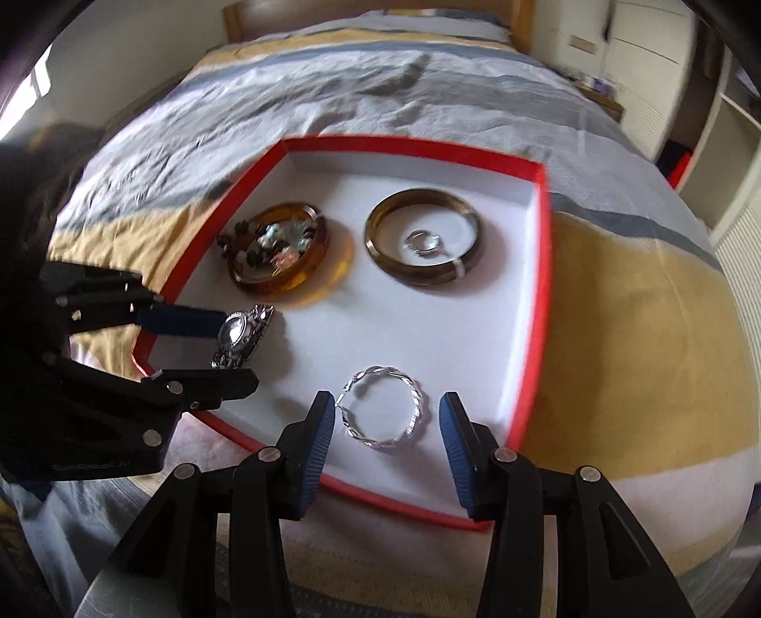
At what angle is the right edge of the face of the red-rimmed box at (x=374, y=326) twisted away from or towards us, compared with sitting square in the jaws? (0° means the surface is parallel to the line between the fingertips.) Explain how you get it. Normal (right, down, forward): [-0.11, -0.48, -0.87]
Line between the fingertips: [1.00, 0.00, -0.02]
Result: Towards by 5 degrees.
